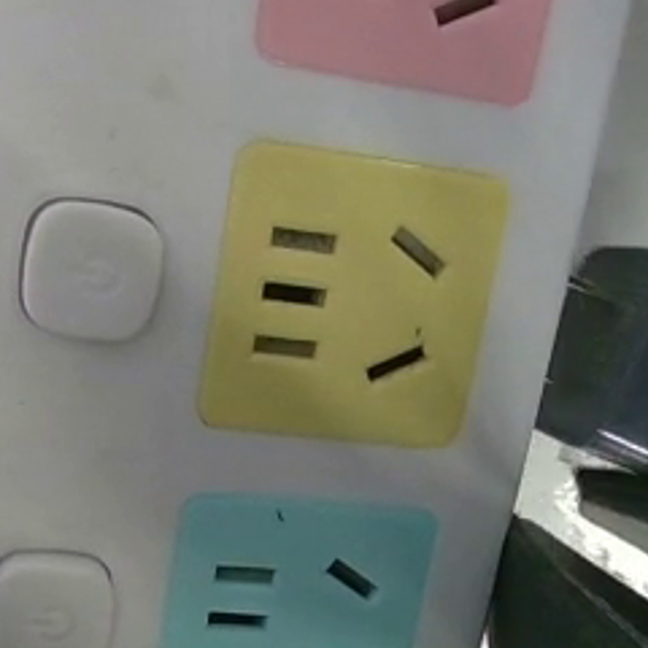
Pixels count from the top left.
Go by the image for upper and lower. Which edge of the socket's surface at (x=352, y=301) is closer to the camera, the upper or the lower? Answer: The upper edge.
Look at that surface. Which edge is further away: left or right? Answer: The right edge.
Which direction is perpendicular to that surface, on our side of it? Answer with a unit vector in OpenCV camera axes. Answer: [0.28, 0.15, -0.95]
